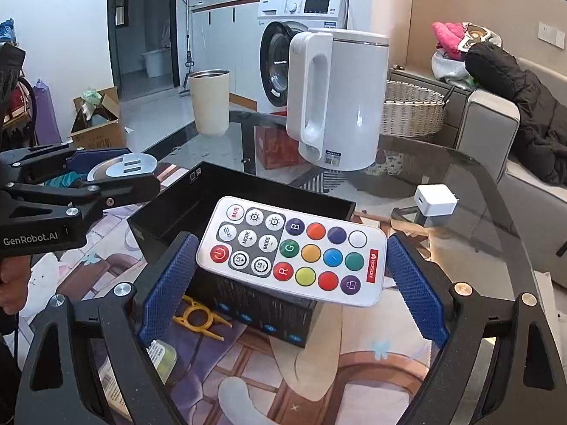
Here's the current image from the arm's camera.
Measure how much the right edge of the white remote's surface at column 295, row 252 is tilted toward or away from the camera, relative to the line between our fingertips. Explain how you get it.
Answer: Normal (right, down, forward): [-0.05, -0.45, -0.89]
Line between the fingertips: [1.00, 0.01, -0.03]
Result: 1° toward the camera.
